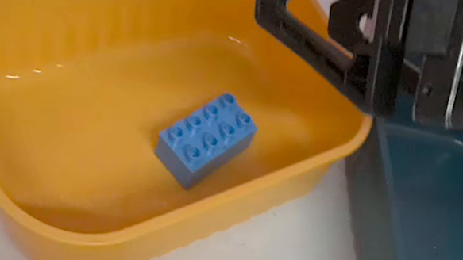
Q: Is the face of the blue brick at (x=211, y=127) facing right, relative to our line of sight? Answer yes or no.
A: Yes
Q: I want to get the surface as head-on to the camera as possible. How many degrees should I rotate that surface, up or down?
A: Turn it 38° down
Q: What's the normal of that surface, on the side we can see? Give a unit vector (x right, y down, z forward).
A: x=0.28, y=-0.59, z=-0.76
